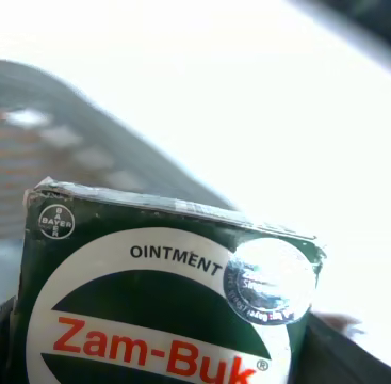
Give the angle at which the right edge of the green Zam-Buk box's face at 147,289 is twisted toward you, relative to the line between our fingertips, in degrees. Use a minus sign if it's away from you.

3

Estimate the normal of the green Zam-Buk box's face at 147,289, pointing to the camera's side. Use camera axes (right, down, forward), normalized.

x=0.10, y=0.03, z=-0.99

